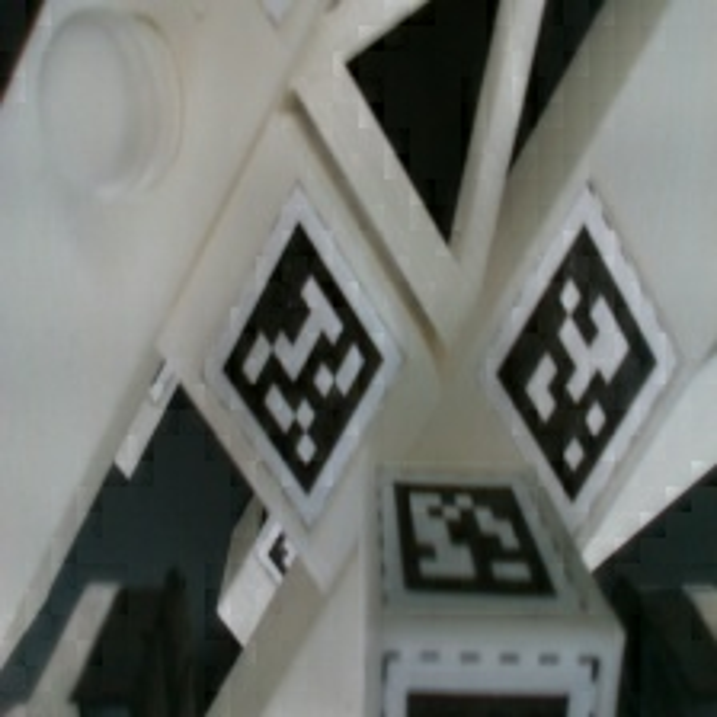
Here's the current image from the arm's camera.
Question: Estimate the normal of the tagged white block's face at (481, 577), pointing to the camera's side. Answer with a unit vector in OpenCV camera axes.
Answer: (0.00, -0.97, -0.26)

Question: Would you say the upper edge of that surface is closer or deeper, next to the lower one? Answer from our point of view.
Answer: deeper

